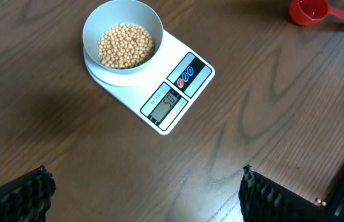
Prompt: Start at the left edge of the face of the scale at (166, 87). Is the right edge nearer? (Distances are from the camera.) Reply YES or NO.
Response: NO

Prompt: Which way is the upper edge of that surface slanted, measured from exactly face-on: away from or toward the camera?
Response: away

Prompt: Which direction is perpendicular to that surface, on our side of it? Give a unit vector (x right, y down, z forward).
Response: (0.20, -0.15, -0.97)

